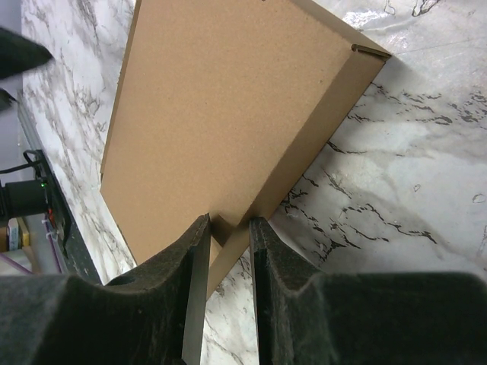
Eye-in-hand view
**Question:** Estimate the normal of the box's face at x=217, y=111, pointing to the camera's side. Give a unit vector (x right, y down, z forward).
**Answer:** x=-0.69, y=0.15, z=-0.70

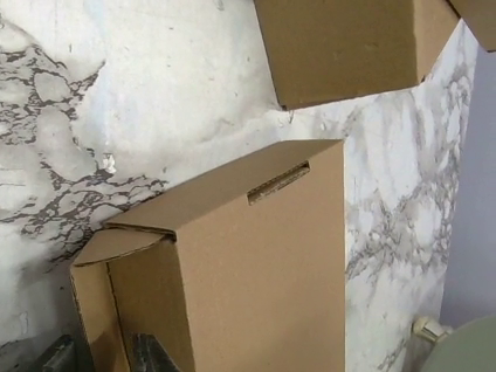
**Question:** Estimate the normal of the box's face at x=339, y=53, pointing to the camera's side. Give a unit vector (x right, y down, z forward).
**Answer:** x=-0.44, y=0.56, z=-0.70

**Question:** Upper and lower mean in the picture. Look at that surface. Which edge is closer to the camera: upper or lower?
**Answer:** the upper edge

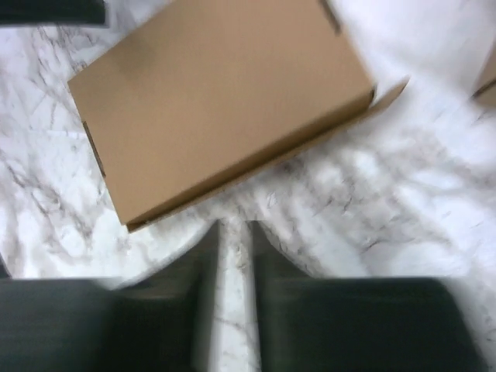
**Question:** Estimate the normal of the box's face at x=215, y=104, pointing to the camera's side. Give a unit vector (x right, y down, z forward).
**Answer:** x=-0.33, y=-0.01, z=-0.94

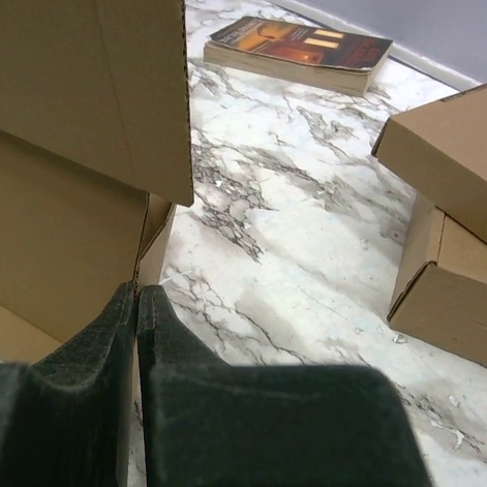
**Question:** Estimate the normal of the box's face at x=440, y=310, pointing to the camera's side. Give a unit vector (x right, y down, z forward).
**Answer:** x=-0.42, y=0.61, z=-0.67

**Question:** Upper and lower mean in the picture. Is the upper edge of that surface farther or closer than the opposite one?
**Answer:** closer

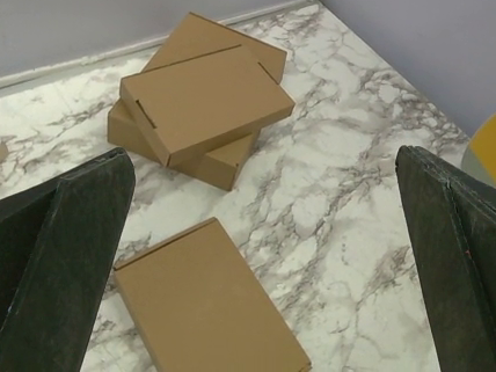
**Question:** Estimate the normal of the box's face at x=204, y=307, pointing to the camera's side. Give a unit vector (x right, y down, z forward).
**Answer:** x=0.23, y=-0.52, z=-0.83

